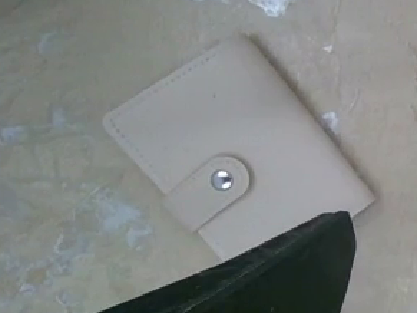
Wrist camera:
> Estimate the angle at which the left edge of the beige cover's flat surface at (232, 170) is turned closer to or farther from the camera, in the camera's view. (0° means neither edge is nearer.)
3° farther from the camera
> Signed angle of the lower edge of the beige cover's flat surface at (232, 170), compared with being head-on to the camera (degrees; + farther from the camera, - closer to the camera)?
4
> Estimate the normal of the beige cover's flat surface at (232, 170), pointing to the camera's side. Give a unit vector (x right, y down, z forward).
(-0.08, 0.06, -1.00)
